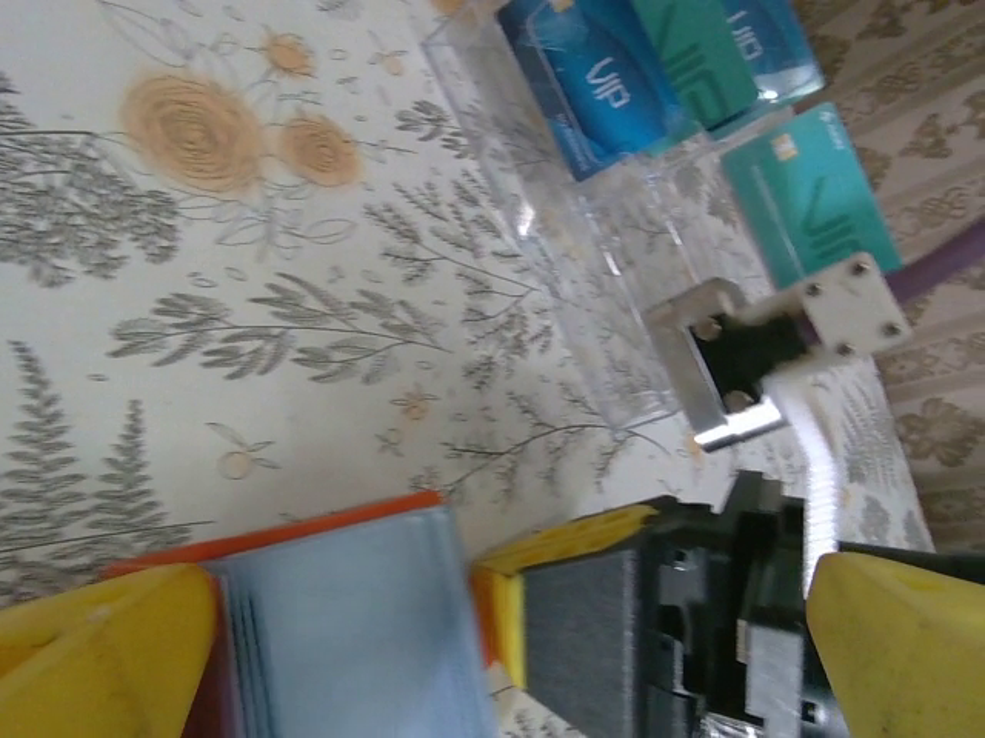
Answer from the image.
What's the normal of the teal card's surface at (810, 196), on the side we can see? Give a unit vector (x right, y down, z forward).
(-0.13, 0.11, -0.99)
